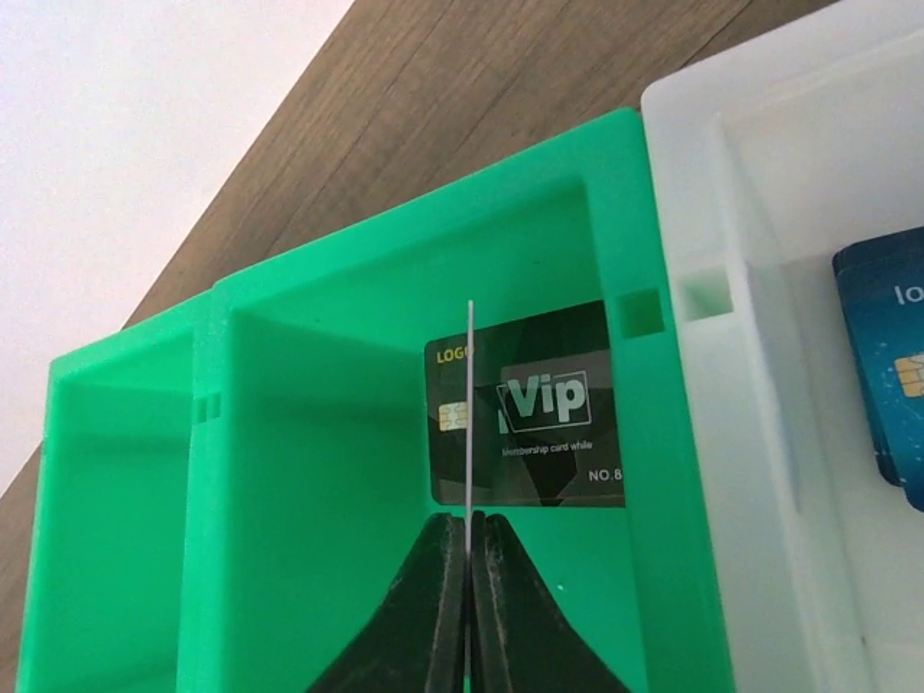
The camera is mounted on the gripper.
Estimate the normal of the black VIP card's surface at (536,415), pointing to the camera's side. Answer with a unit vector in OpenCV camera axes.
(-0.58, -0.11, -0.81)
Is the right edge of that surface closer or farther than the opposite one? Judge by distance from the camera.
Closer
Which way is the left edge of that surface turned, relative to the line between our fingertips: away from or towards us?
Away
